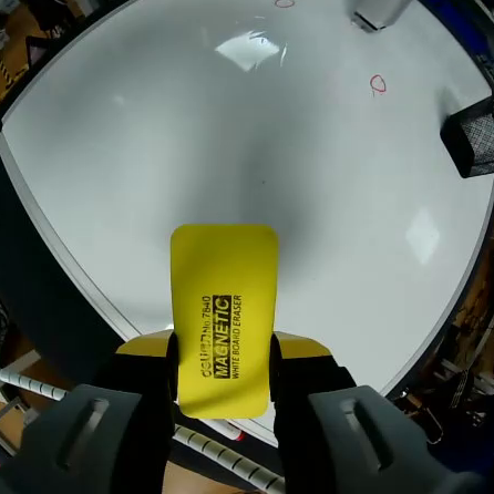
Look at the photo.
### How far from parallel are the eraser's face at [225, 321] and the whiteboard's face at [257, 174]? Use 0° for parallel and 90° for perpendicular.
2°

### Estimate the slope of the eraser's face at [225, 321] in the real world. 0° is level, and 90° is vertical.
2°

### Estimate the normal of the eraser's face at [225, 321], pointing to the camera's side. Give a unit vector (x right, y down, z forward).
x=0.08, y=0.03, z=-1.00

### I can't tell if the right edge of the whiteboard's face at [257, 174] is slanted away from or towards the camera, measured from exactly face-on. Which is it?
Away

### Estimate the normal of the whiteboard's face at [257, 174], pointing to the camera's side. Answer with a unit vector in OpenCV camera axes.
x=0.10, y=0.06, z=-0.99

